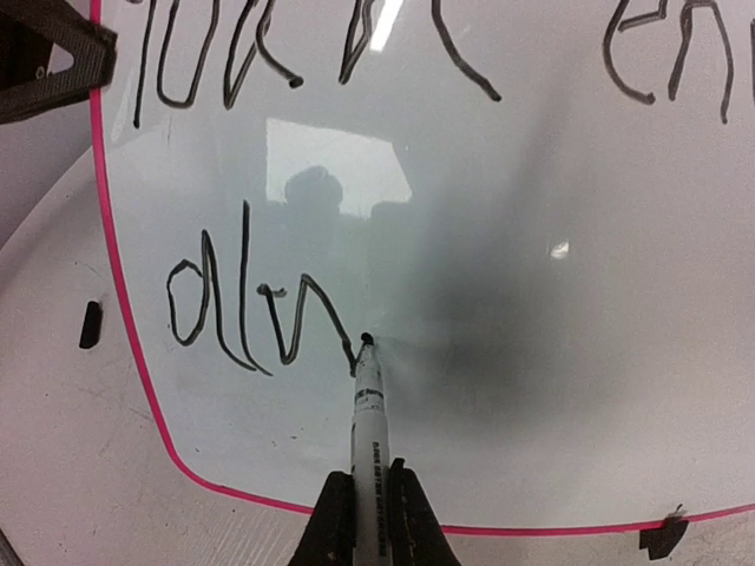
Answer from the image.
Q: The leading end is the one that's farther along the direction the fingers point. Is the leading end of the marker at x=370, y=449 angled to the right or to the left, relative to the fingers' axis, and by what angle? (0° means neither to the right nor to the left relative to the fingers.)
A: left by 1 degree
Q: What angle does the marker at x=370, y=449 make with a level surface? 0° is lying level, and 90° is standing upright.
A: 31 degrees
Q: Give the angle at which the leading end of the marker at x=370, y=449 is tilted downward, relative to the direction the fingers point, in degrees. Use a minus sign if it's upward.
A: -2
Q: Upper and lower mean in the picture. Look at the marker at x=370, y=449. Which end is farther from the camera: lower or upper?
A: upper
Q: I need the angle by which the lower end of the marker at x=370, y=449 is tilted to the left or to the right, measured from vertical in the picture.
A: right by 2 degrees
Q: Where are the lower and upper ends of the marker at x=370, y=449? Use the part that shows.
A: x=374, y=565 and x=366, y=334
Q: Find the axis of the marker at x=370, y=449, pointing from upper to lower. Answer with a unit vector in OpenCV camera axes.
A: [0.04, 0.47, -0.88]
